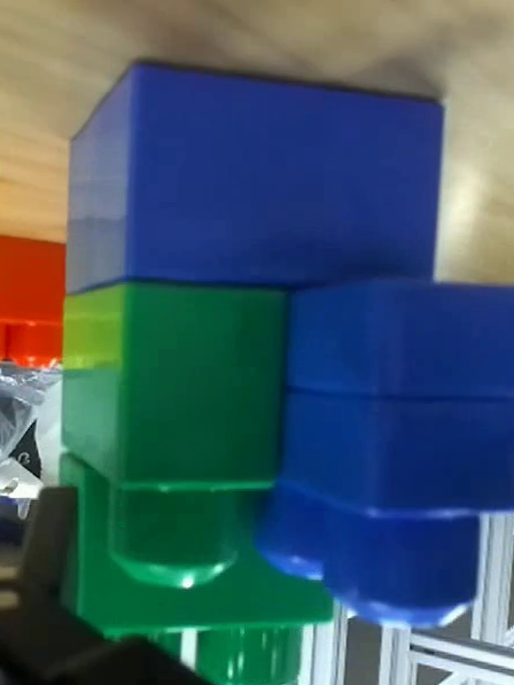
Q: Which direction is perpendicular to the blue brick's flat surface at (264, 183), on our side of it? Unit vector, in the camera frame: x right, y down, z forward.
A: [0.37, -0.02, -0.93]
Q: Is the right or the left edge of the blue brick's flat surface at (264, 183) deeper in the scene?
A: Right
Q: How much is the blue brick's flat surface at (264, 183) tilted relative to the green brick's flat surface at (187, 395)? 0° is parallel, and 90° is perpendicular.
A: 1 degree
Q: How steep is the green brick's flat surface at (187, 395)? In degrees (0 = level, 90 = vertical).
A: 89 degrees
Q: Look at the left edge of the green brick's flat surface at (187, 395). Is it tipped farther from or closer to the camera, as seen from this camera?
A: Closer
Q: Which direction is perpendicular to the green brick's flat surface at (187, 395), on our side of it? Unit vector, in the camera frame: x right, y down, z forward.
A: [0.37, -0.04, -0.93]
